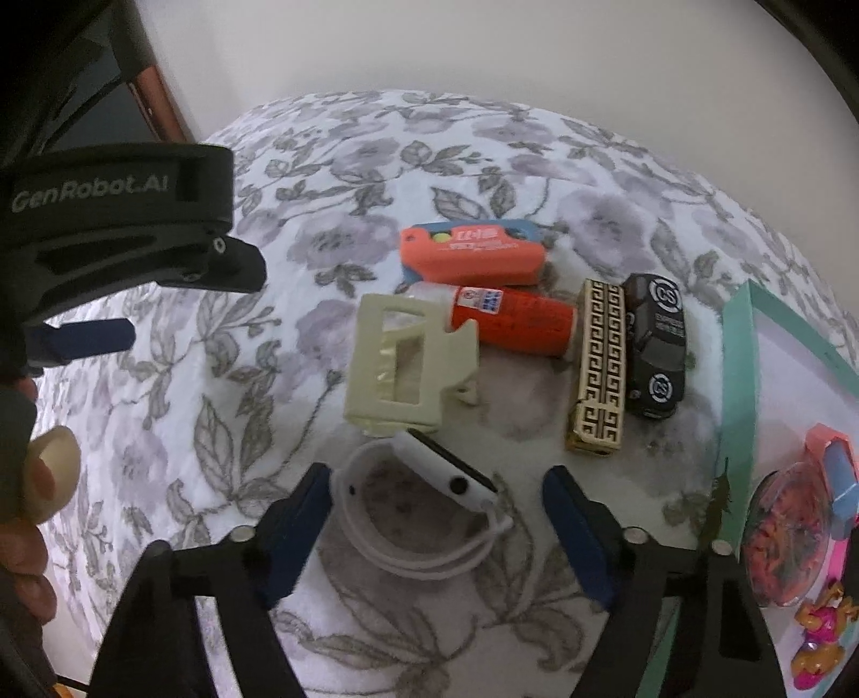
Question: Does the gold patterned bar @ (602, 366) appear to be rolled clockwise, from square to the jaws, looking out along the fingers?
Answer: yes

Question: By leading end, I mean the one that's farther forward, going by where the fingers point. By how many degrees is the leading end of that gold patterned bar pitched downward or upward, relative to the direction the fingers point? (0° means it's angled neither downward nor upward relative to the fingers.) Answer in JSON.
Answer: {"direction": "up", "degrees": 52}

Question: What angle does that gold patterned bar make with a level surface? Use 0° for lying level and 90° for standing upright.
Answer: 0°

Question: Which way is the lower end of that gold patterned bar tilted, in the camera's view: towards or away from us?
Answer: towards

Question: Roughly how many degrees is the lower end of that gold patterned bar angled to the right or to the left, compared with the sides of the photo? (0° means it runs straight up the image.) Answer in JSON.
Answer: {"direction": "left", "degrees": 5}

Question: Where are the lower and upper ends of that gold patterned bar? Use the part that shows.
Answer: (592, 452) and (606, 280)

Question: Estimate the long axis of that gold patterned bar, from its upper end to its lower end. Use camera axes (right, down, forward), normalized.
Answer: (-0.31, 0.84, -0.44)

